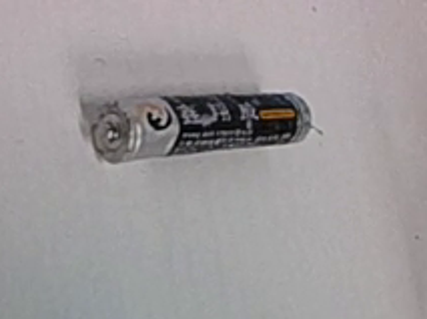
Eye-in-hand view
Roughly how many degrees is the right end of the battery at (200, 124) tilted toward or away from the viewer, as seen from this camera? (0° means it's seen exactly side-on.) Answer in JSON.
{"direction": "away", "degrees": 41}
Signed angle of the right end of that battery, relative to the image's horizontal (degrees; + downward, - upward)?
-4
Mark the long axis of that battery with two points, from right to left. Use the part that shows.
(310, 120) and (91, 134)
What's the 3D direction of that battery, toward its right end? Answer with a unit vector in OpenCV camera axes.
[0.75, -0.08, 0.65]
